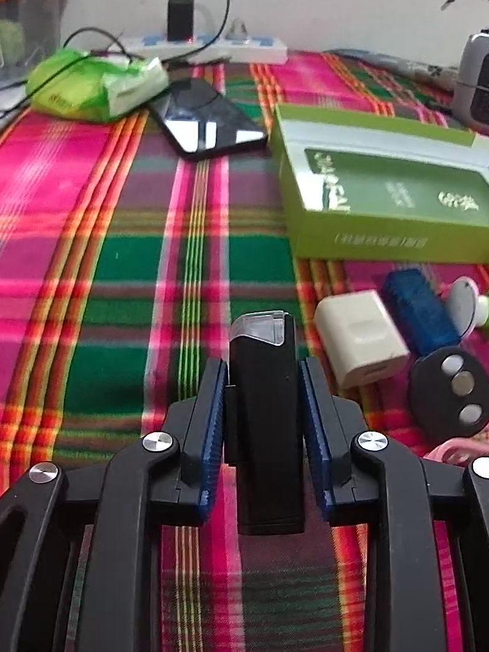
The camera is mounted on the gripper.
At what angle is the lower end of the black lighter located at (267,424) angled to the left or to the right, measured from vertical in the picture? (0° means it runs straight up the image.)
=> 3° to the right
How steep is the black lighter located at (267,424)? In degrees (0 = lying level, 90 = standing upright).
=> 14°
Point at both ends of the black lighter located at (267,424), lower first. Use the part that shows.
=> (273,535) and (262,311)
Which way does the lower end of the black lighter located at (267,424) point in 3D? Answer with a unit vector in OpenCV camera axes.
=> x=0.03, y=0.94, z=-0.33
